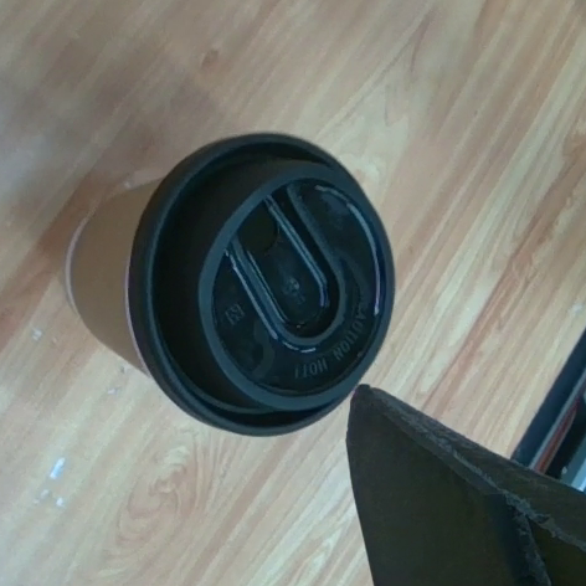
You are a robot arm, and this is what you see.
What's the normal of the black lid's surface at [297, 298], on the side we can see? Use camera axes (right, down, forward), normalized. [0.58, 0.01, -0.81]
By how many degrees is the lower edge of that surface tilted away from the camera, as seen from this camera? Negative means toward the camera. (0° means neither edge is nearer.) 1
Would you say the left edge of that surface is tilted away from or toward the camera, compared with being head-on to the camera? Toward.
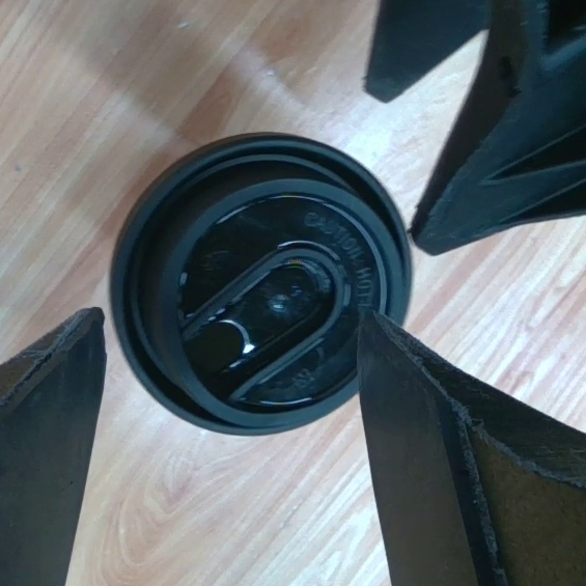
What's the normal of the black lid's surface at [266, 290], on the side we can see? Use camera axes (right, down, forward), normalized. [0.35, 0.27, -0.89]
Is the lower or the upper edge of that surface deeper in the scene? Lower.
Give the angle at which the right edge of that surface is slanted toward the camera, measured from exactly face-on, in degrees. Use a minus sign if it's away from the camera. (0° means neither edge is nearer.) -19
